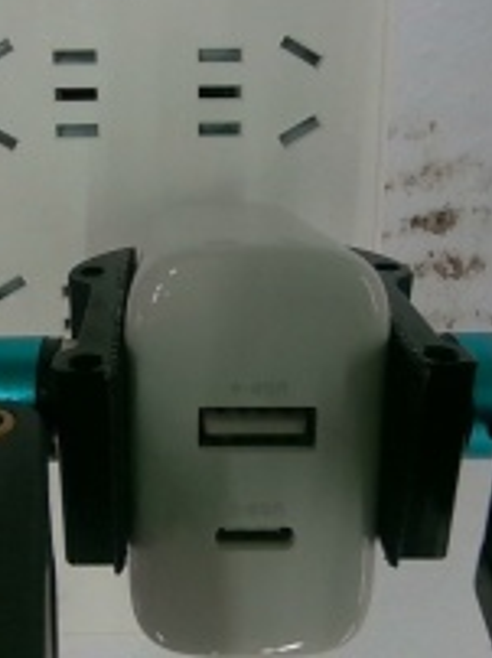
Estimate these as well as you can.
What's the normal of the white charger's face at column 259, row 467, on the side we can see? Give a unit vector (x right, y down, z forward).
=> (0.12, 0.27, -0.96)
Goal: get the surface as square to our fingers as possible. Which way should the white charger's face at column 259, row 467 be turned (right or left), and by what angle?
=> 0°
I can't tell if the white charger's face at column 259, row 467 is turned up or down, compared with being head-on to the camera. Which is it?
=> down
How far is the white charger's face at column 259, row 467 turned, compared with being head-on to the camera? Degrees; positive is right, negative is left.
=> 8
